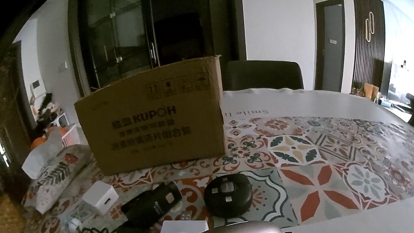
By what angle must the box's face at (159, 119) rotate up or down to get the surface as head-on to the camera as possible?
Turn it up by 23 deg.
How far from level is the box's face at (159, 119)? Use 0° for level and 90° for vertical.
90 deg.
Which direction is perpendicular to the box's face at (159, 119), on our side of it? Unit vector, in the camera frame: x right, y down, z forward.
(-0.04, 0.36, -0.93)
